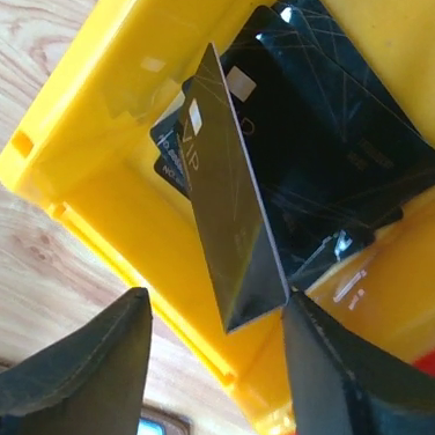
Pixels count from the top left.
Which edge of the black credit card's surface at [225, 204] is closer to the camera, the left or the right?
right
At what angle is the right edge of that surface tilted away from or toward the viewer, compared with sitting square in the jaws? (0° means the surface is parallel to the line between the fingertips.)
59° toward
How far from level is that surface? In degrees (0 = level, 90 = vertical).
44°
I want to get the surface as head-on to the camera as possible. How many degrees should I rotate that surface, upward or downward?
turn it 3° down
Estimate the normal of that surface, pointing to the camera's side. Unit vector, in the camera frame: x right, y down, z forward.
[-0.87, -0.02, -0.49]
